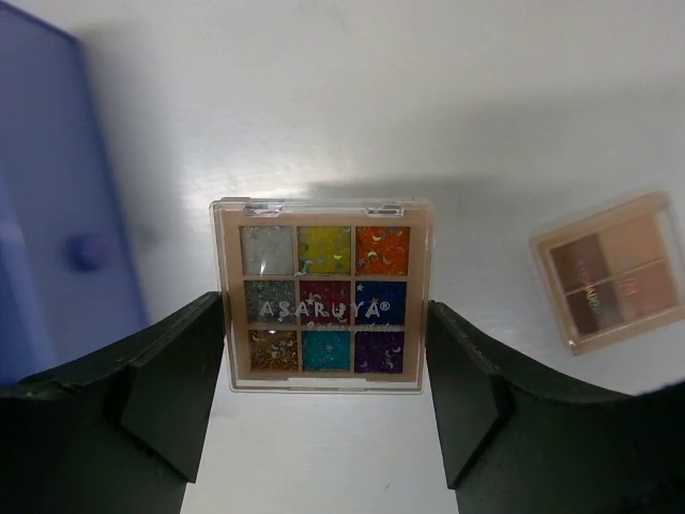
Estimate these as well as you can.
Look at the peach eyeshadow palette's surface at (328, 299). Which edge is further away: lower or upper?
the lower edge
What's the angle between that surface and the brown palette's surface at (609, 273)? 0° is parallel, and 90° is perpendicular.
8°
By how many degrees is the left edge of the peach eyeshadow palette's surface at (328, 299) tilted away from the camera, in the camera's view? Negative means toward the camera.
4
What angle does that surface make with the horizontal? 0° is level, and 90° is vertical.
7°
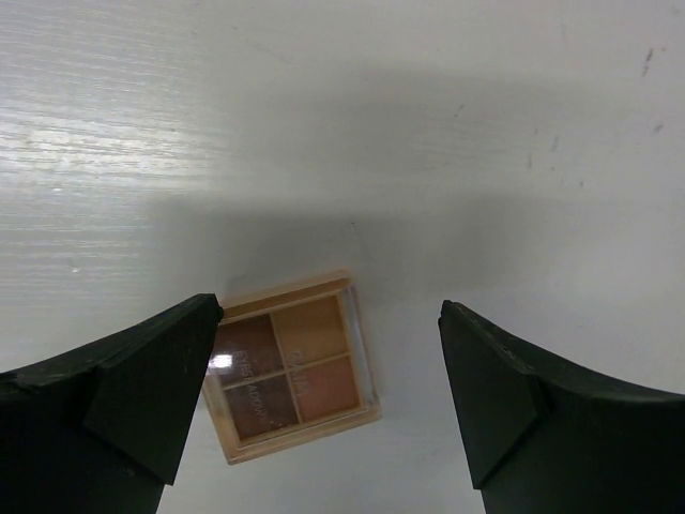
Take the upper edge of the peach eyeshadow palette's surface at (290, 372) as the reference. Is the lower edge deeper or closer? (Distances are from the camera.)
deeper
